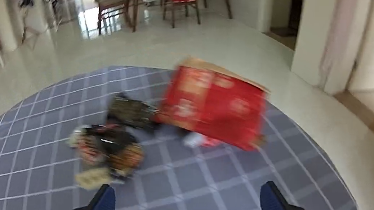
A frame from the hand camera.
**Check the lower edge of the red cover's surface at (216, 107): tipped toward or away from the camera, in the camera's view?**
Toward the camera

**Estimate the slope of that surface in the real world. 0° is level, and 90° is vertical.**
37 degrees

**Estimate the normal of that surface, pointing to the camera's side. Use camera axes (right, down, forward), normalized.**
[-0.20, -0.29, -0.94]

